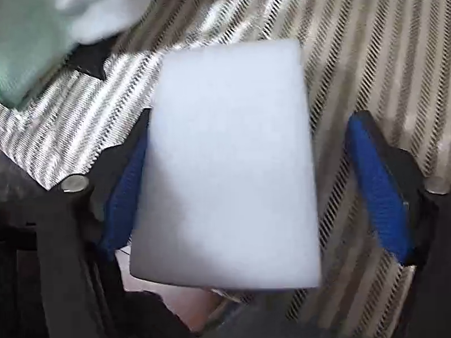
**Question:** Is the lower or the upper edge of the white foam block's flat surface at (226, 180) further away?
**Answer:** upper

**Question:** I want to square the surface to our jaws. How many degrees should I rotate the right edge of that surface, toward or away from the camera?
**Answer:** turn it away from the camera by 8°

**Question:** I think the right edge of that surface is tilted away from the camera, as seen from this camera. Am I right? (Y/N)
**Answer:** N

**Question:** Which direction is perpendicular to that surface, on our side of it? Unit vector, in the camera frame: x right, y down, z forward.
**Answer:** x=-0.21, y=-0.28, z=-0.94

